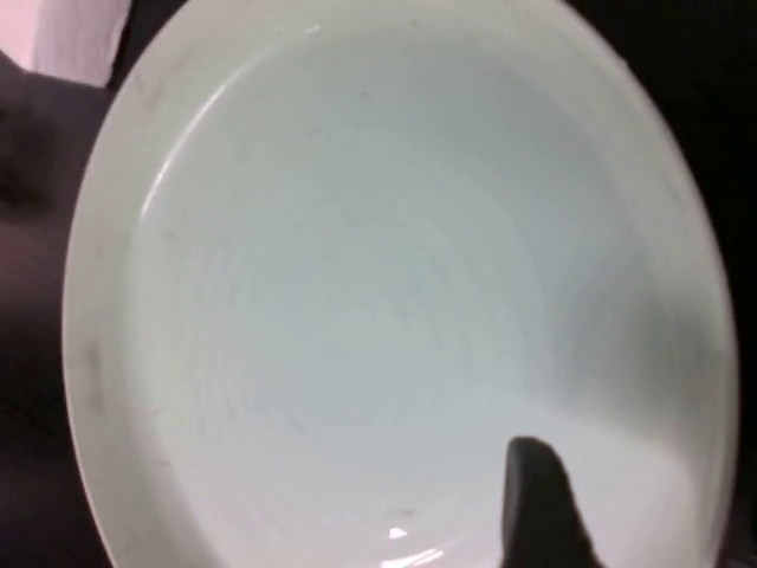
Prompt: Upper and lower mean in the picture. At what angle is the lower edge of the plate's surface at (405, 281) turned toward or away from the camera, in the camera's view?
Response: 2° away

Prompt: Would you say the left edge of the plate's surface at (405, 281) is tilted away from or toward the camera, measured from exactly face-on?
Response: away

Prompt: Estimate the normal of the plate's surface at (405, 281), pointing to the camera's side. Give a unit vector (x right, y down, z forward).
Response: x=-0.58, y=0.04, z=-0.82

